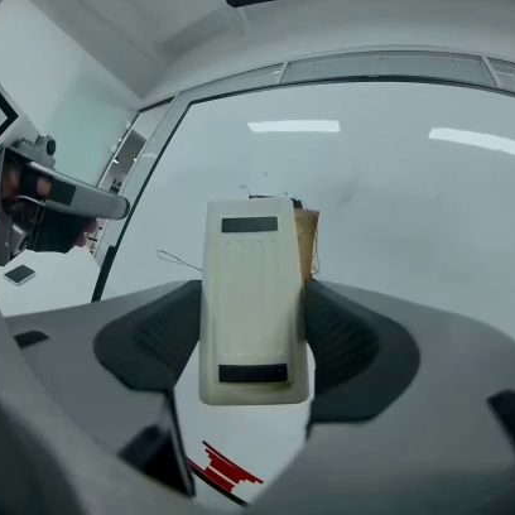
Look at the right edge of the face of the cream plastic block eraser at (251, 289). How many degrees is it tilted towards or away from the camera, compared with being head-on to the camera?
5° towards
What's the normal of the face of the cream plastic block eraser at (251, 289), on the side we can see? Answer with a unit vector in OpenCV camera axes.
x=-0.05, y=-0.17, z=-0.98
